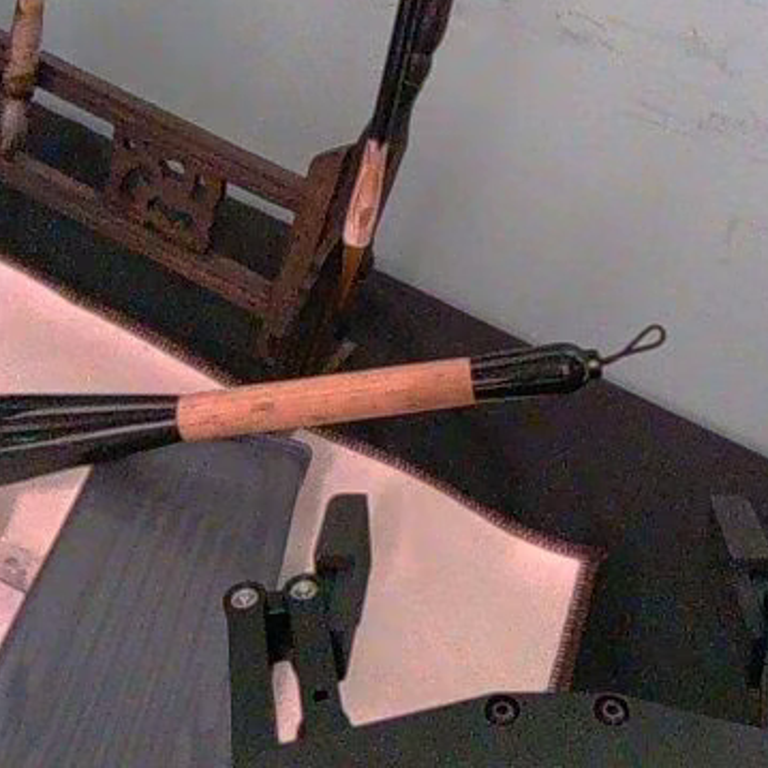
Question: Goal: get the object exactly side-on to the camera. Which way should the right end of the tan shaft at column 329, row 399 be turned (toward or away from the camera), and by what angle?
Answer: Turn it away from the camera by 11 degrees.

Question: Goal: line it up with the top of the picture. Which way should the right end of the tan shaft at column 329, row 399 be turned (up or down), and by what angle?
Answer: Turn it down by 7 degrees.

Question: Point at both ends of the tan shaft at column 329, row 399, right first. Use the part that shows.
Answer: column 472, row 381 and column 177, row 419

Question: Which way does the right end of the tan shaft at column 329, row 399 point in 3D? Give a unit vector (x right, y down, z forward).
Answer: (0.98, -0.12, -0.13)

